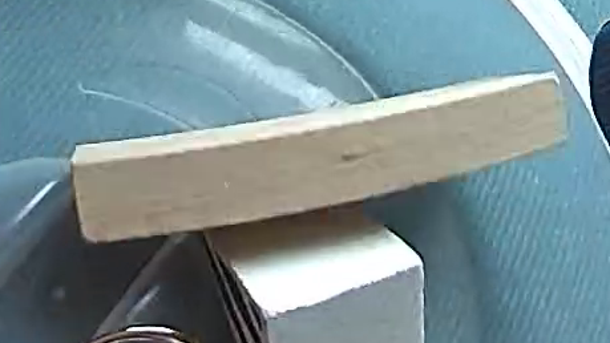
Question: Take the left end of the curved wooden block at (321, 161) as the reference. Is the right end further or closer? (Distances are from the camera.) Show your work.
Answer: Ends: right (565, 102); left (74, 196)
Axis, left to right (right, down, forward): (0.96, -0.18, 0.23)
Result: Further.

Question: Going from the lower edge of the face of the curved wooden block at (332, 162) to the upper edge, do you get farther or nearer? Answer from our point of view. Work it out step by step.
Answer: Normal (right, down, forward): (0.26, 0.20, -0.94)
Result: Nearer.

